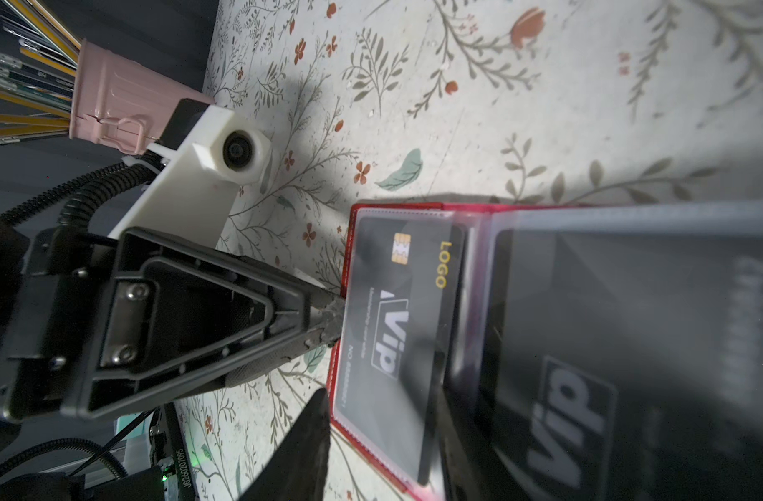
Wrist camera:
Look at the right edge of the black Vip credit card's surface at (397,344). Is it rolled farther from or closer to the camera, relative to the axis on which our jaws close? closer to the camera
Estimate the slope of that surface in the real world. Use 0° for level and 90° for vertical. 3°
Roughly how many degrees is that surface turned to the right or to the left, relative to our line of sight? 42° to the left
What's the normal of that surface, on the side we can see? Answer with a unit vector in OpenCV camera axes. x=-0.71, y=-0.13, z=-0.70
